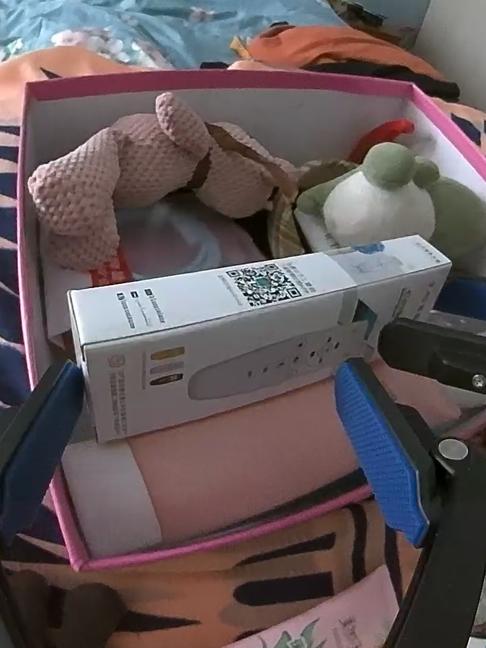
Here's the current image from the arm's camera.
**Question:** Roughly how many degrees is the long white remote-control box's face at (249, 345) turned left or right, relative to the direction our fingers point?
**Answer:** right by 24°

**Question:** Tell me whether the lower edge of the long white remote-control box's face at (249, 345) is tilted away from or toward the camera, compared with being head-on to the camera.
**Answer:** away

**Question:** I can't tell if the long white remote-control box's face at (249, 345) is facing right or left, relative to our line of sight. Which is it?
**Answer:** right

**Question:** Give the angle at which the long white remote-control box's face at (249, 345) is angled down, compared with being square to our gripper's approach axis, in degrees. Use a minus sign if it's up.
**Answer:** 8

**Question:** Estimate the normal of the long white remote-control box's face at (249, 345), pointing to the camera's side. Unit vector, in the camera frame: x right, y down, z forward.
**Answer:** (0.47, 0.49, -0.73)

